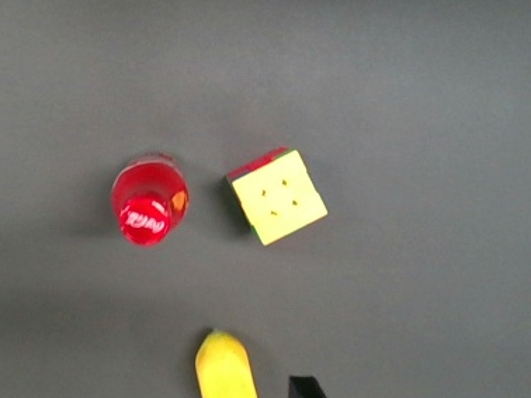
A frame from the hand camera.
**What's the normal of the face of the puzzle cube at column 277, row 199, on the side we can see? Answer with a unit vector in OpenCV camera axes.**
(0.18, 0.14, -0.97)

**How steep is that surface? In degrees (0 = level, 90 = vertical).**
1°

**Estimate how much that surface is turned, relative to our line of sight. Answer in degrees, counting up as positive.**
-8

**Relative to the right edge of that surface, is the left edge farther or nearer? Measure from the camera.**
nearer

